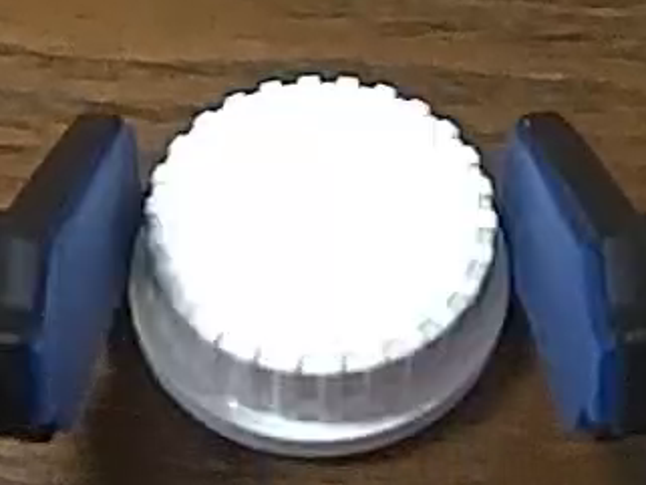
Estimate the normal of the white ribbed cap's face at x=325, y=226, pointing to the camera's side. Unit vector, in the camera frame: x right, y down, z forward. x=0.00, y=-0.48, z=-0.87
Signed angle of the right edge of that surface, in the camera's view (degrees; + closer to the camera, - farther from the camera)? 0
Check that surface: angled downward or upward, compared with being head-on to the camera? up
